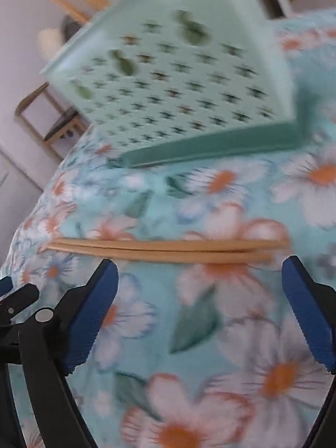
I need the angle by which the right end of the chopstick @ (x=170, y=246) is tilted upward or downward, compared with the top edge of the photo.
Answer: 1° downward
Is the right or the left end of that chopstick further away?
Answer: the left end
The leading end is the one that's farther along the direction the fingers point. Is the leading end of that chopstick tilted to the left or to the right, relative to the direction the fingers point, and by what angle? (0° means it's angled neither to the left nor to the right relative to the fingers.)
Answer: 62° to the left
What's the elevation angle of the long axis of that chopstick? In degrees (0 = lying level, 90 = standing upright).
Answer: 1°
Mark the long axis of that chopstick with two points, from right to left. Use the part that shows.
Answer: (x=289, y=244) and (x=53, y=241)
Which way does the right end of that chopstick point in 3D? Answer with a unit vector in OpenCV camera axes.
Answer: (0.79, -0.04, -0.61)
